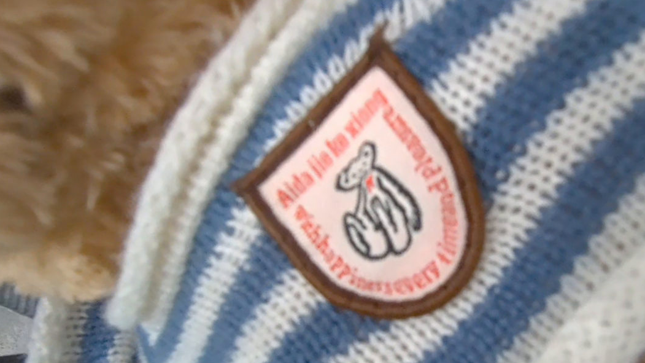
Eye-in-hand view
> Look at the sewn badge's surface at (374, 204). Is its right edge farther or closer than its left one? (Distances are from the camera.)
closer
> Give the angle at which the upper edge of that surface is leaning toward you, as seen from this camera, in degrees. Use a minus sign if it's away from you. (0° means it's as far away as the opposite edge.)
5
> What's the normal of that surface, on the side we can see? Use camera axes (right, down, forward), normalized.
x=-0.46, y=0.03, z=-0.89
